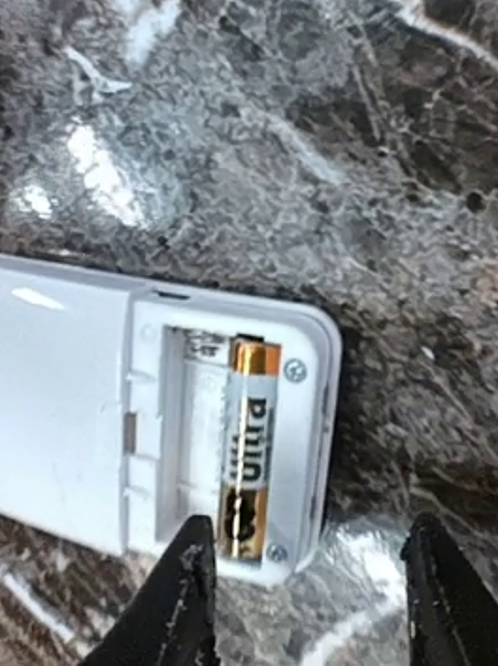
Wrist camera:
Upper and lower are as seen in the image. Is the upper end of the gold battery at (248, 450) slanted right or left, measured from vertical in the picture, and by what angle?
right by 4°
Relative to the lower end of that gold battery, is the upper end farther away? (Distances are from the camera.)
nope
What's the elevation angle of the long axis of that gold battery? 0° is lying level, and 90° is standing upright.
1°
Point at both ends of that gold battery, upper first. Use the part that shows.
(257, 340) and (240, 560)
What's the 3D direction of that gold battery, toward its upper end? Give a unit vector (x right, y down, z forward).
x=0.08, y=-0.97, z=-0.21
